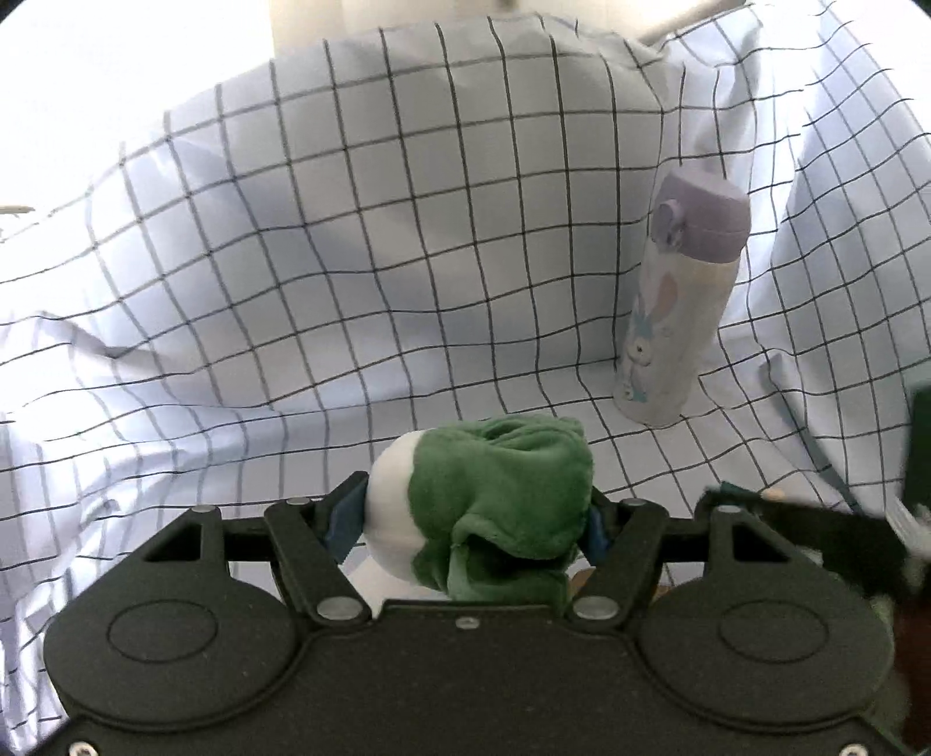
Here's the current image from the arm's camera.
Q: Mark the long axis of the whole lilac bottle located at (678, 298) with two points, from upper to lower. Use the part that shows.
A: (710, 171) and (635, 422)
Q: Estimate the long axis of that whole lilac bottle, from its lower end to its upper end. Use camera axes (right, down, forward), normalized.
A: (-0.02, -0.73, -0.69)
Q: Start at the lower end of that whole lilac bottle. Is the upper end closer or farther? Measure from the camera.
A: closer
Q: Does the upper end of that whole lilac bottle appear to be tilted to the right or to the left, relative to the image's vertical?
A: right
